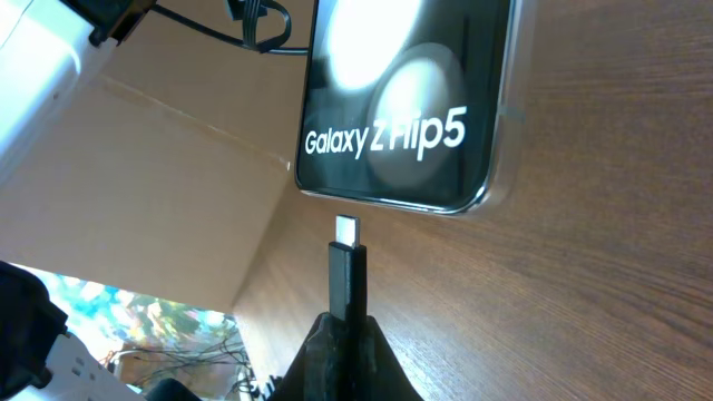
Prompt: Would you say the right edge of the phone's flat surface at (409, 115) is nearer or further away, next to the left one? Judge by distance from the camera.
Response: nearer

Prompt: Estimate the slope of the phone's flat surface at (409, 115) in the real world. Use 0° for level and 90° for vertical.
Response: 17°

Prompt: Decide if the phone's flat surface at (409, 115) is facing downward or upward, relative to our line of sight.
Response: up

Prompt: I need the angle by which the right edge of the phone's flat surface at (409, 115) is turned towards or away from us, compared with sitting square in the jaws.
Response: towards by 50°

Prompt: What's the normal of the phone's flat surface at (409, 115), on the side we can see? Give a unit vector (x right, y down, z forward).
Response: (-0.76, -0.09, -0.64)

